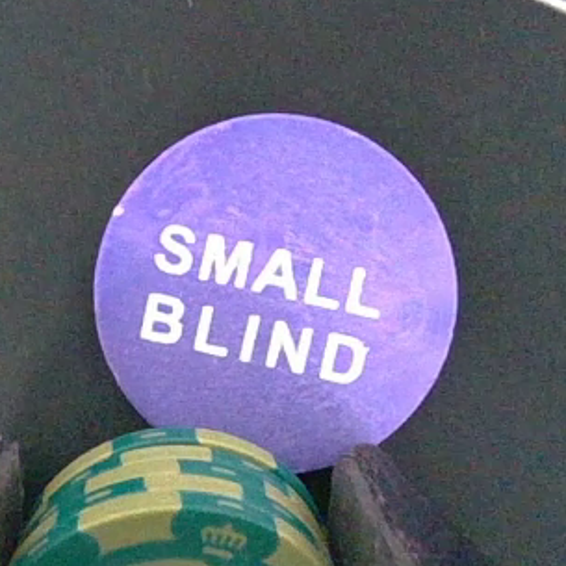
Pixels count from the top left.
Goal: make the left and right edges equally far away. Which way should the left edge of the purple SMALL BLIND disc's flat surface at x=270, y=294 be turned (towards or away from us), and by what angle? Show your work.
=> Normal (right, down, forward): x=0.12, y=0.05, z=-0.99
Result: turn it away from us by 6 degrees
